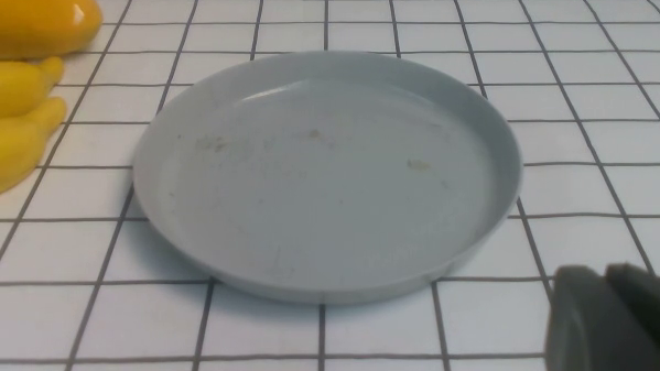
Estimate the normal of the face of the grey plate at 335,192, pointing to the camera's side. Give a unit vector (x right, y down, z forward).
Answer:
[-0.01, -0.76, -0.65]
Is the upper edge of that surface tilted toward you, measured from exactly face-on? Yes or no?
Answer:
No.
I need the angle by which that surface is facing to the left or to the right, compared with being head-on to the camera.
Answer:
1 degree left.
